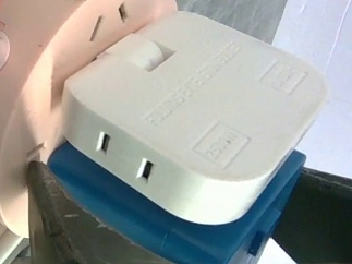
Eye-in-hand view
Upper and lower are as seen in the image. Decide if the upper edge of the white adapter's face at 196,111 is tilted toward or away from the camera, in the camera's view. Away.
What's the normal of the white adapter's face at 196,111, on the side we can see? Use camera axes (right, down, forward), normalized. x=0.25, y=-0.67, z=-0.70
